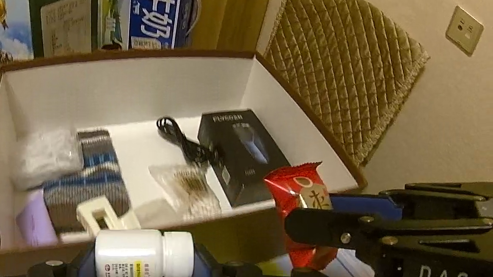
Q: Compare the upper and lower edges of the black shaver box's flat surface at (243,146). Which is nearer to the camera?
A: lower
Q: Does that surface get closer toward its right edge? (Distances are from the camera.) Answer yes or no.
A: no
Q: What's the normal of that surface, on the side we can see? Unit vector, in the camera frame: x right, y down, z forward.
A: [0.29, -0.72, -0.63]
